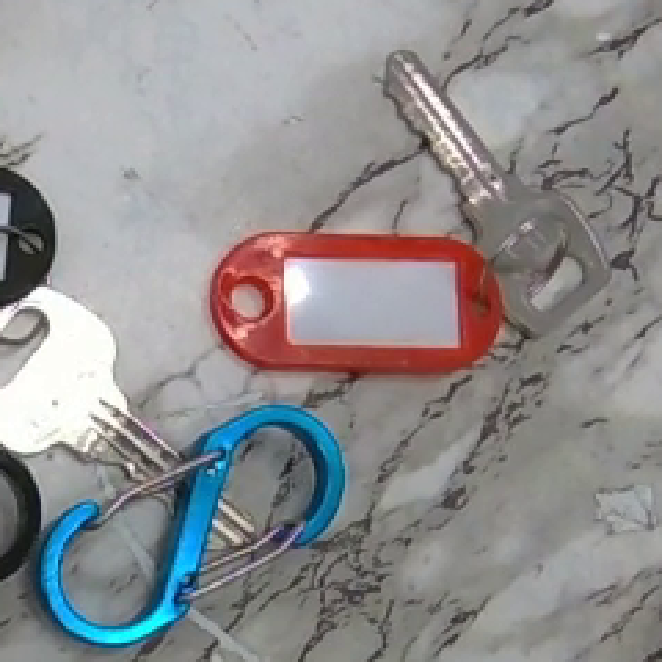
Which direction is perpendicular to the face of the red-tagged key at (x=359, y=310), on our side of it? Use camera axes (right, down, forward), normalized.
x=0.44, y=-0.27, z=-0.85
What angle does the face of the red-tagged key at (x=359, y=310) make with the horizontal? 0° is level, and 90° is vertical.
4°
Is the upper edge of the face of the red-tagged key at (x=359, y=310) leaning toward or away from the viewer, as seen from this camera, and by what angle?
19° away
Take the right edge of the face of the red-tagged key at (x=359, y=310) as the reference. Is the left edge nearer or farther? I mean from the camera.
nearer
